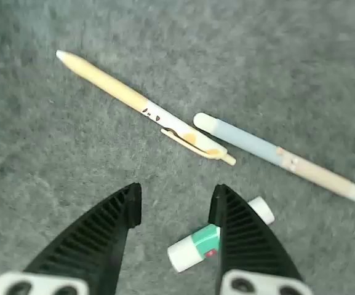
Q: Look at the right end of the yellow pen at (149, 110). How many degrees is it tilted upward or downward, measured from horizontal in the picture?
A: 34 deg down.
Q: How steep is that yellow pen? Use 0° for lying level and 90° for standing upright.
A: 0 deg.
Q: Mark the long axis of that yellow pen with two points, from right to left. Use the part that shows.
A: (233, 166) and (57, 49)
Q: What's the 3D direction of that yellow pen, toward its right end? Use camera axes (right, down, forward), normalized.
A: [0.82, 0.54, 0.18]
